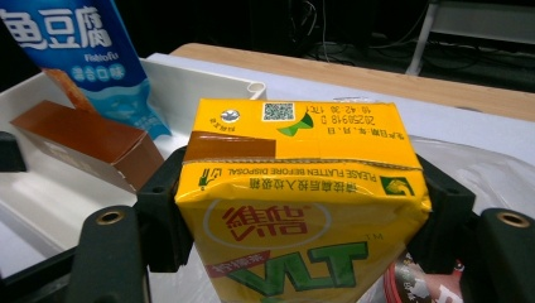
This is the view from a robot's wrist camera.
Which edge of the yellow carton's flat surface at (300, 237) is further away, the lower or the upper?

The lower edge.

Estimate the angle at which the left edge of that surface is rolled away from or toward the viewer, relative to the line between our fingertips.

2 degrees away from the viewer.

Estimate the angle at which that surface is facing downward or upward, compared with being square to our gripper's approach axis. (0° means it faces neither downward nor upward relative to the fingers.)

21 degrees downward.

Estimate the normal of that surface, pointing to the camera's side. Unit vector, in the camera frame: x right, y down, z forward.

x=-0.03, y=0.63, z=-0.78

